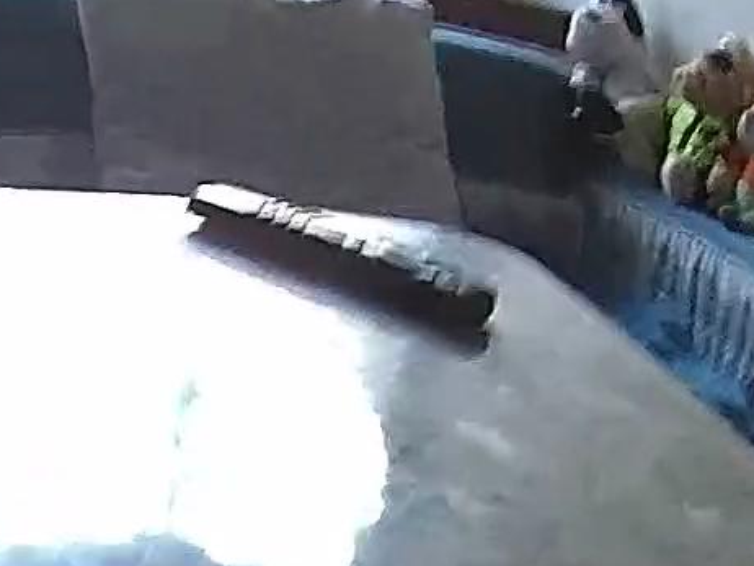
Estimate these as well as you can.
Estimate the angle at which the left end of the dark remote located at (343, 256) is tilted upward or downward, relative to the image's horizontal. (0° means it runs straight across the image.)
Upward by 23 degrees.

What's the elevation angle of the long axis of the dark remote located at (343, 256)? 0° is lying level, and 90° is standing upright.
1 degree.

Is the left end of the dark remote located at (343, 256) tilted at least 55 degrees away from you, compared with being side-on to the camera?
Nope.

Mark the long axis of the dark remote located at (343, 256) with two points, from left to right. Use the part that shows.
(190, 197) and (491, 323)

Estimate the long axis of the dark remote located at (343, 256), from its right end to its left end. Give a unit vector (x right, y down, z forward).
x=-0.82, y=-0.30, z=0.48

